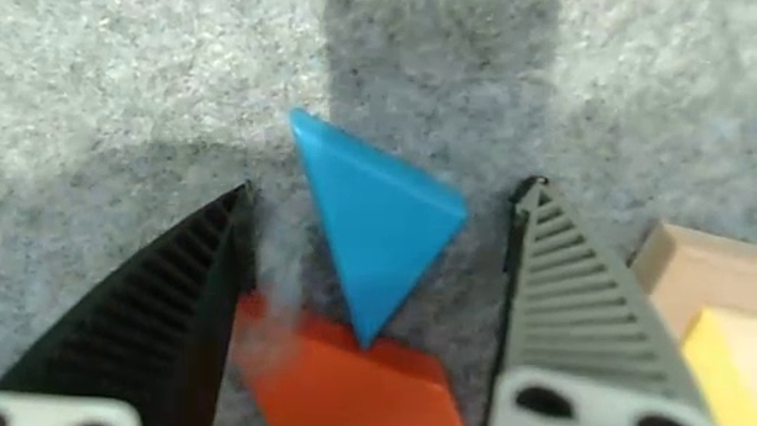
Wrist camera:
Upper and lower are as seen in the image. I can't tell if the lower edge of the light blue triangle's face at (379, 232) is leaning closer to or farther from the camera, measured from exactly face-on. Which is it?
Farther from the camera

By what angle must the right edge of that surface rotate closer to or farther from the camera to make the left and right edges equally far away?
Turn it 2 deg closer to the camera

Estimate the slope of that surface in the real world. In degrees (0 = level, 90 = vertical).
5 deg

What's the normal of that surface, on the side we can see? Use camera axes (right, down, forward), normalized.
x=0.03, y=0.46, z=-0.89

